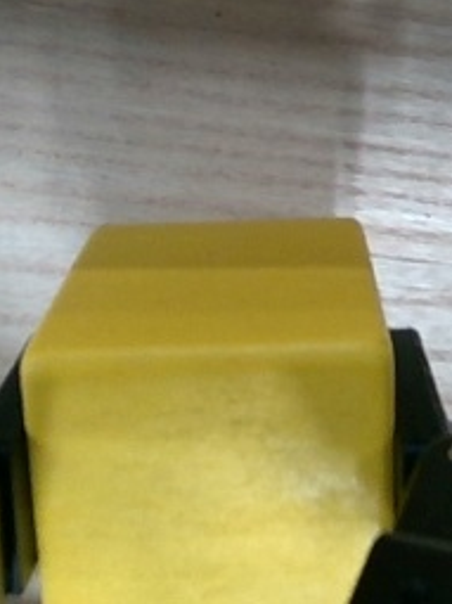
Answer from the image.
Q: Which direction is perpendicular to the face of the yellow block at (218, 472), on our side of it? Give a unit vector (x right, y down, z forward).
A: x=-0.05, y=0.35, z=-0.93
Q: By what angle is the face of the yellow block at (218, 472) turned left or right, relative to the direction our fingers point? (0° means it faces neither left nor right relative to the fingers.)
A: 0°
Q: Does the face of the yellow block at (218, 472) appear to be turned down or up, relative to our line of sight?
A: down
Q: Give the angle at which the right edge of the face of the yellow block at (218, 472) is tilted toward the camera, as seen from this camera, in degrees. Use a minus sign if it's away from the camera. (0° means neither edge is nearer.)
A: 3
